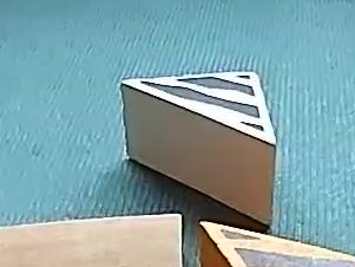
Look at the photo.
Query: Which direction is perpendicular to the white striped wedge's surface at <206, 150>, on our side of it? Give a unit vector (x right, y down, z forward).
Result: x=-0.67, y=0.42, z=-0.62
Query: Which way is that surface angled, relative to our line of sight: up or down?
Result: down
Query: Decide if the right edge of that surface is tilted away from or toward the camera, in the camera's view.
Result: toward
